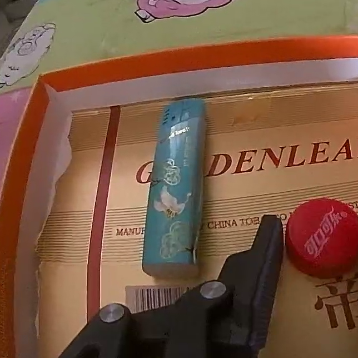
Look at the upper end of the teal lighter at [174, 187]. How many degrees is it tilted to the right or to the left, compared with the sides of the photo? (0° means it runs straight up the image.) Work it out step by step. Ends: upper [186, 96]; lower [169, 279]
Result: Right by 5°.
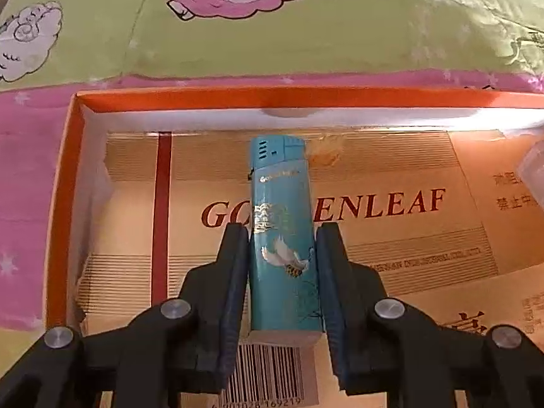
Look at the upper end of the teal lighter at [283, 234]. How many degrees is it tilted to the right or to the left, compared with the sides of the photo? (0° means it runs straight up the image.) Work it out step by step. Ends: upper [281, 135]; lower [285, 333]
Result: Left by 1°.
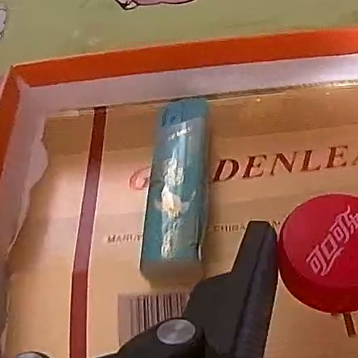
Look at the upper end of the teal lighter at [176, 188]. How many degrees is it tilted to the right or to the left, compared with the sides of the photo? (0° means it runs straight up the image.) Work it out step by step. Ends: upper [186, 96]; lower [170, 281]
Result: Right by 5°.
